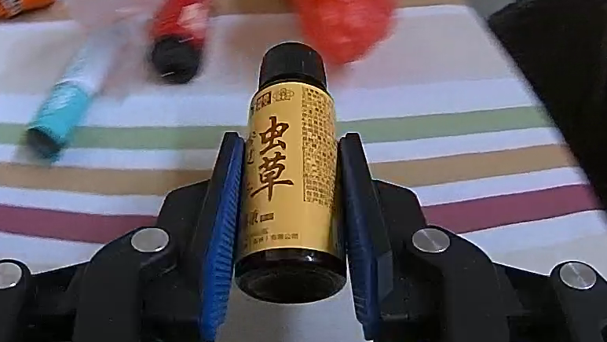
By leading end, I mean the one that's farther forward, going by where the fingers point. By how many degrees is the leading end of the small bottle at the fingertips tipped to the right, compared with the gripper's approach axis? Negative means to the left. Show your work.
Ends: upper (x=291, y=42); lower (x=289, y=303)
Axis, lower to upper (right, down, forward): x=-0.01, y=-0.82, z=0.57
Fingers: x=-0.02, y=-0.52, z=0.85
Result: 0

